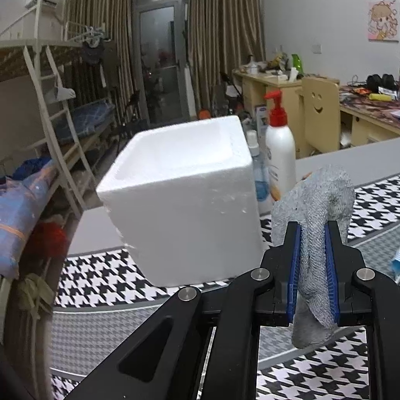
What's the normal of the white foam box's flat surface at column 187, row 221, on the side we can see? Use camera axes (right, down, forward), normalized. [-0.03, 0.57, -0.82]
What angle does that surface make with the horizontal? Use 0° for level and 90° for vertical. 90 deg.
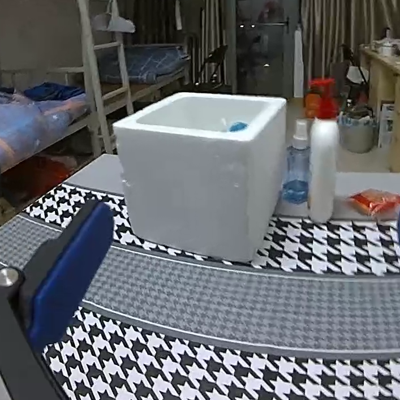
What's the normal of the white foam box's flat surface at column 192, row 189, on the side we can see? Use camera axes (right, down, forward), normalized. [-0.41, 0.48, -0.77]
